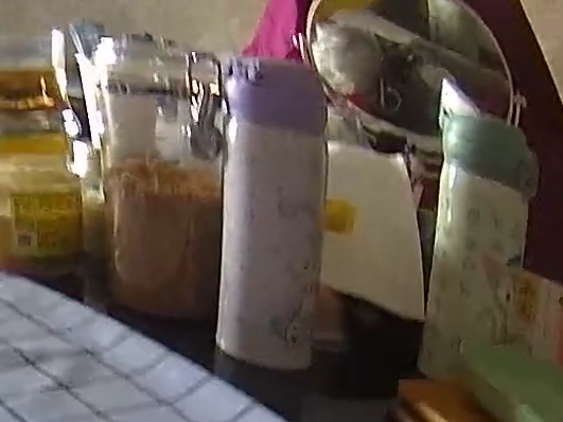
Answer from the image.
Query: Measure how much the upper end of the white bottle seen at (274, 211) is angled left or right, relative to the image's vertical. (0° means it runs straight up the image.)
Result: Right by 1°
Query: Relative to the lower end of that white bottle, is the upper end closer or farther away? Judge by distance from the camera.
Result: Closer
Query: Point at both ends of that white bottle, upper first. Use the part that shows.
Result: (270, 58) and (264, 366)
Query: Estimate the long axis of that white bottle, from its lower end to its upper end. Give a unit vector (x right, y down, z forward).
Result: x=0.11, y=-0.98, z=-0.15
